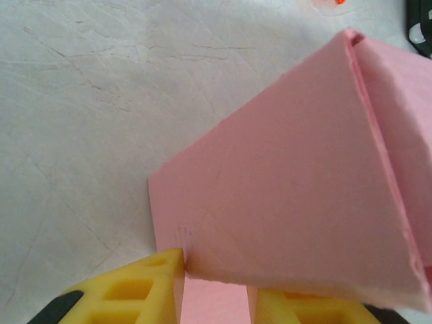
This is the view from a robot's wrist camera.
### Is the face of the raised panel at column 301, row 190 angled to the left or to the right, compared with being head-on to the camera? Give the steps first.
Normal (right, down, forward): [-0.82, -0.04, -0.58]
Result: Left

